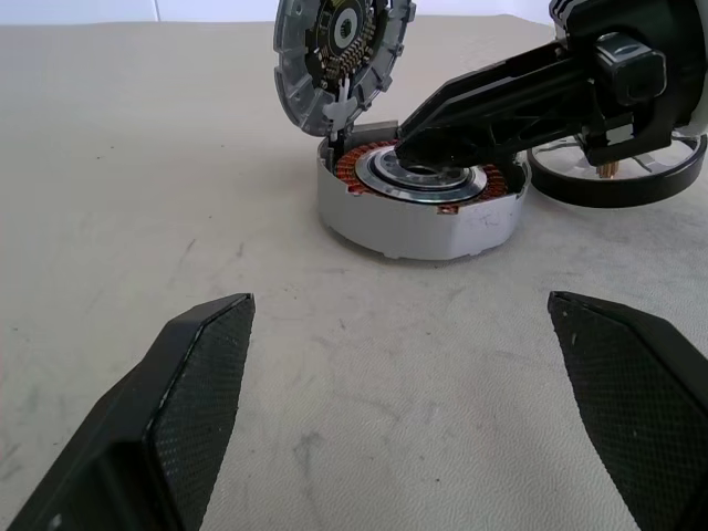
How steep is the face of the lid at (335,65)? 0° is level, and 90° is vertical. 87 deg
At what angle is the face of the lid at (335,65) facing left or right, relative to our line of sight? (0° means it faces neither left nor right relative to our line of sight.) right by 44 deg
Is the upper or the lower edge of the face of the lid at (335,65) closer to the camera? upper
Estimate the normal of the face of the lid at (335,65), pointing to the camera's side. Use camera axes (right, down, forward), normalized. [0.71, 0.49, -0.51]
